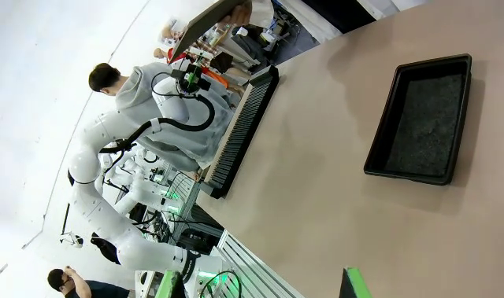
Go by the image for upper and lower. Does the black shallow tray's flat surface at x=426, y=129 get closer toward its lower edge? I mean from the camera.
Yep.
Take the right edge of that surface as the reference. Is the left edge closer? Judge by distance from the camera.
Nope.
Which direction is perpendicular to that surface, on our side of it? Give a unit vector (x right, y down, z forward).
(-0.83, -0.43, -0.34)
